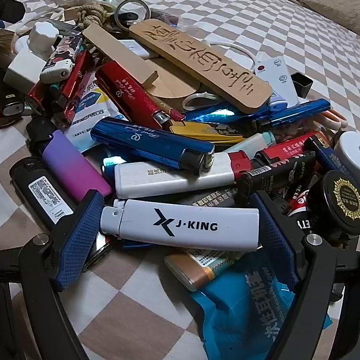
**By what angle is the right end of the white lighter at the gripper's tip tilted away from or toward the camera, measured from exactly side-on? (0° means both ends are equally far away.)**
Toward by 9 deg

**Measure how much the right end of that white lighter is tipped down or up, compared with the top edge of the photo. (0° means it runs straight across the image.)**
Down by 5 deg

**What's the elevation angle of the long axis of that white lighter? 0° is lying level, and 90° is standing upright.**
15 deg

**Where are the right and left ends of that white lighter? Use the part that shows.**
(260, 230) and (101, 216)

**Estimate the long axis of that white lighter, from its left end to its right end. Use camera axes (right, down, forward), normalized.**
x=0.99, y=0.06, z=-0.16

